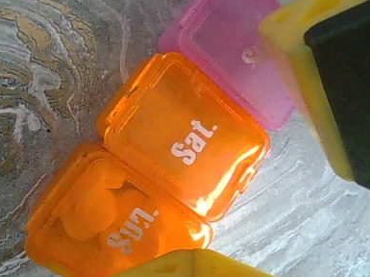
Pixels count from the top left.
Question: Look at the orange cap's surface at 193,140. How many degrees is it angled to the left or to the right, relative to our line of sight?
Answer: 19° right.

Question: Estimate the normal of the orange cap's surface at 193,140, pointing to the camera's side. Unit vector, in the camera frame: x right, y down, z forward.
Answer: [0.31, 0.06, -0.95]

